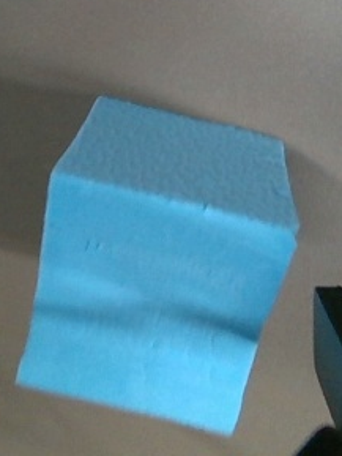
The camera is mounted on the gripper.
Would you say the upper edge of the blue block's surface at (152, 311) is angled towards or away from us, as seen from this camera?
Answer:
towards
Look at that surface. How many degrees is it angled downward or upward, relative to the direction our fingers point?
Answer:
7° down
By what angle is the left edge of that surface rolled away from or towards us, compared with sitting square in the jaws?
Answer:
5° away
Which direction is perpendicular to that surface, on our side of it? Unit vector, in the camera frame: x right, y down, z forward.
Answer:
(-0.09, 0.45, -0.89)
